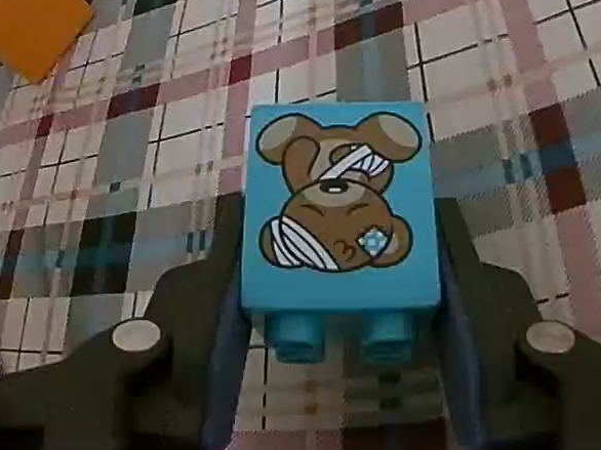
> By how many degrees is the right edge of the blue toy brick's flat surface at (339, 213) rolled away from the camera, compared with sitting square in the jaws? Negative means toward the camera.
4
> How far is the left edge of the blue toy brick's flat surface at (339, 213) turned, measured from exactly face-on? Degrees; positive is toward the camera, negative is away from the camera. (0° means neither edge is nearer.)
5
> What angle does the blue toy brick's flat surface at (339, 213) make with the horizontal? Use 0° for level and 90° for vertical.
29 degrees
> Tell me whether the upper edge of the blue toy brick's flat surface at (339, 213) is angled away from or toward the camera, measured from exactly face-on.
away
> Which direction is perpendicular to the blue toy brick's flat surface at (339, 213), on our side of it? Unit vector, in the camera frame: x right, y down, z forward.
[0.03, -0.39, -0.92]
